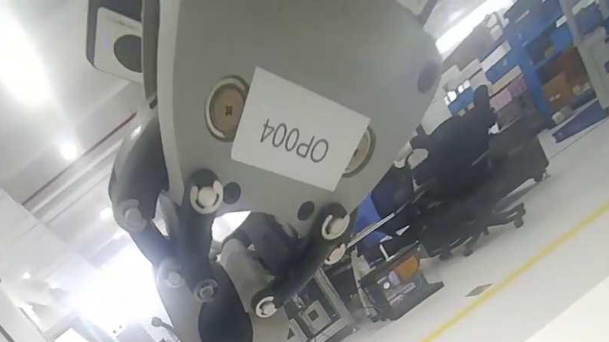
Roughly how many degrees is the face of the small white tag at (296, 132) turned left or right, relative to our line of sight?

25° right

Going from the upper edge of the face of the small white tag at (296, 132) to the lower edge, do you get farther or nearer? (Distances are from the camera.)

Farther

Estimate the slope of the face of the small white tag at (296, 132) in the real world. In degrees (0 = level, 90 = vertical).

49°

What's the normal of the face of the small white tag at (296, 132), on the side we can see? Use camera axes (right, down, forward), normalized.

x=0.43, y=0.35, z=-0.83

